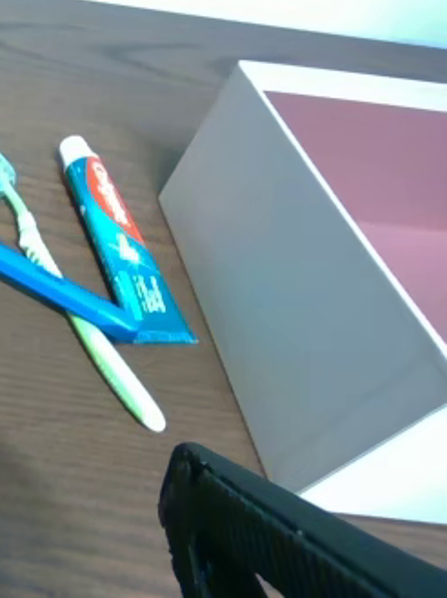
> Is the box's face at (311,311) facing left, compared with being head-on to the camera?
yep
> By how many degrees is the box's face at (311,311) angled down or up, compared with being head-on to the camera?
up by 3°
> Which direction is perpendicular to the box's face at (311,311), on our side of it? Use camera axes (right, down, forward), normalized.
x=-0.84, y=-0.04, z=-0.54
